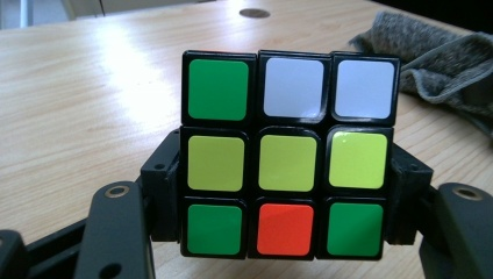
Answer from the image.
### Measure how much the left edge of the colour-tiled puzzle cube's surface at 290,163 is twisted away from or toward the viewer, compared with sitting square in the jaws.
away by 3°

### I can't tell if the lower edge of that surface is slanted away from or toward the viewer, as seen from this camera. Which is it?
away

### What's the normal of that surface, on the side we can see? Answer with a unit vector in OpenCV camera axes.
[-0.04, 0.10, -0.99]

